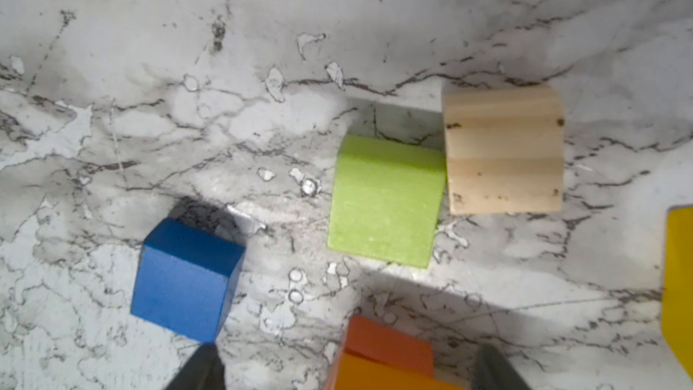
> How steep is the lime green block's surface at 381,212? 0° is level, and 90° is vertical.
1°
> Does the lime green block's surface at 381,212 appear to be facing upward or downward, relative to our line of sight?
Down
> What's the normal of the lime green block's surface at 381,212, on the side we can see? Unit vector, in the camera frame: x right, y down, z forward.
(-0.15, 0.47, -0.87)
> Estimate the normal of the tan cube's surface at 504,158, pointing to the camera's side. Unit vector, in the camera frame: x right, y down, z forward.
(-0.15, 0.44, -0.88)
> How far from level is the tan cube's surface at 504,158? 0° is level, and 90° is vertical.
1°
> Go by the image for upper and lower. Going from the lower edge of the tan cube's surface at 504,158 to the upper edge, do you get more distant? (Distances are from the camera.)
No
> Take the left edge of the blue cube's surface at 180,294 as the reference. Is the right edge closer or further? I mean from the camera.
Closer
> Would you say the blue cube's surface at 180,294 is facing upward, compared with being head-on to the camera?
No
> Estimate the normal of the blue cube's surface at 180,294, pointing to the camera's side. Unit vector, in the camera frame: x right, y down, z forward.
(-0.14, 0.46, -0.88)
